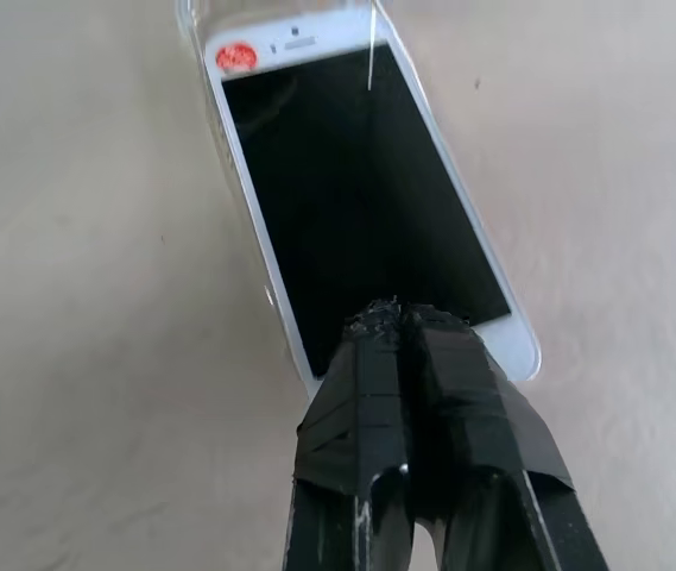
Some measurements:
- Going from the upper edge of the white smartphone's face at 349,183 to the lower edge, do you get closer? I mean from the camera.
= yes
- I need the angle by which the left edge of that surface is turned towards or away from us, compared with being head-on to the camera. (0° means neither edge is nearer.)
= 4° towards us
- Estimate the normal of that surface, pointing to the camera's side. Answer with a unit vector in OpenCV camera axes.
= x=0.04, y=-0.26, z=-0.96
